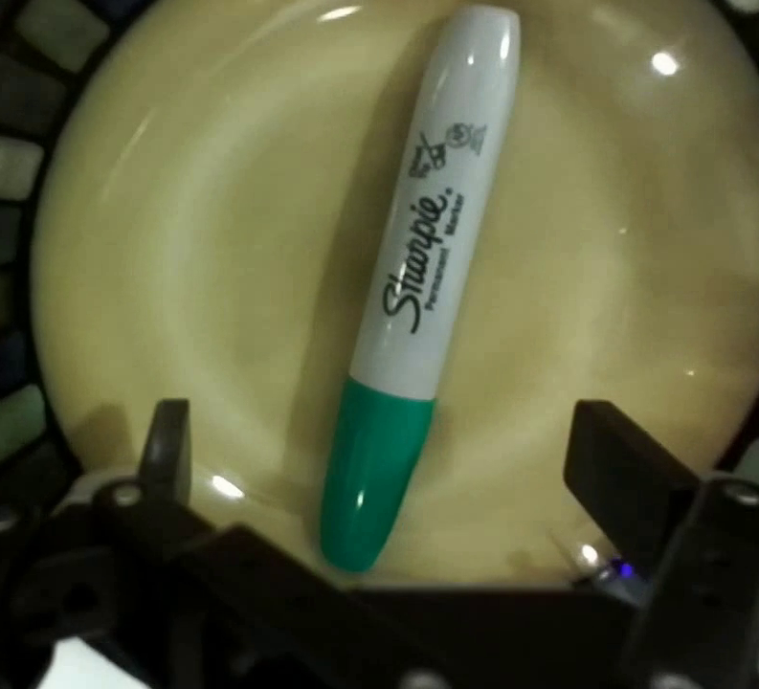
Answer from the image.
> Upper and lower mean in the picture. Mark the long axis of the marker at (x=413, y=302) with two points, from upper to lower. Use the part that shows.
(x=491, y=7) and (x=342, y=570)
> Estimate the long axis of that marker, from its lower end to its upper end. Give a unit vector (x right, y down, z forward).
[0.24, -0.95, -0.20]
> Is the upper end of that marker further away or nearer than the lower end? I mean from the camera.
nearer
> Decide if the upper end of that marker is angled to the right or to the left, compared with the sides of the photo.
right
